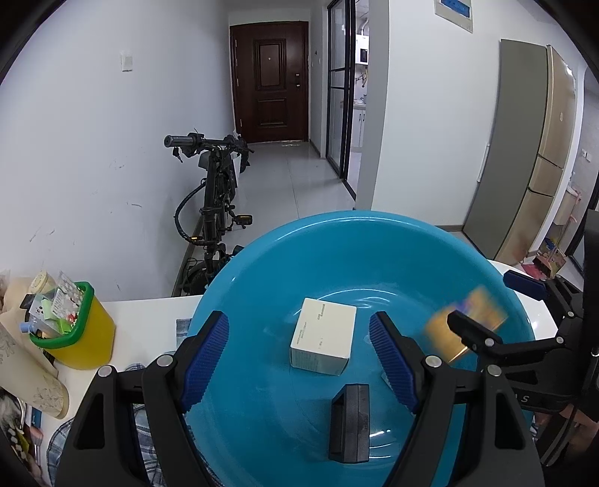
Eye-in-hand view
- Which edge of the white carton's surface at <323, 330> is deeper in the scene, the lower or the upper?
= The upper edge.
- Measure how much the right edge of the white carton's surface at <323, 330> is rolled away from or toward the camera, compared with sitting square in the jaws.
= 2 deg toward the camera.
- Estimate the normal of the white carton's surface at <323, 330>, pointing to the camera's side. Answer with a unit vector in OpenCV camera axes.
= [-0.02, -0.75, -0.66]
